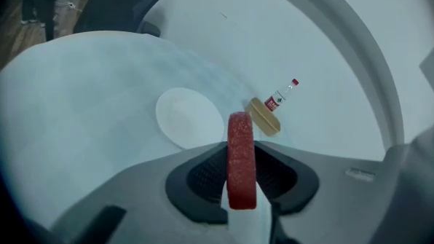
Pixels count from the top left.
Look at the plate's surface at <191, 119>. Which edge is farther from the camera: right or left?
the right edge
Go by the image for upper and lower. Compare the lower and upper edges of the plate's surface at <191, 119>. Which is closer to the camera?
the lower edge
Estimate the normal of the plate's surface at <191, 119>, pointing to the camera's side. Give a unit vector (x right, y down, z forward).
[0.56, -0.52, -0.64]
